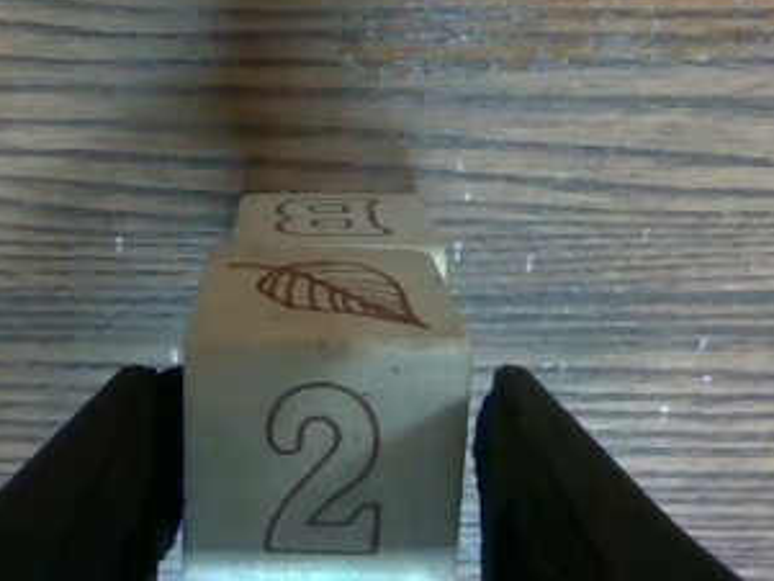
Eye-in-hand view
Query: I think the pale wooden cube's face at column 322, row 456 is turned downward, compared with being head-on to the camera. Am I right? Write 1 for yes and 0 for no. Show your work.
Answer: Normal (right, down, forward): x=0.11, y=0.30, z=-0.95
Result: 1
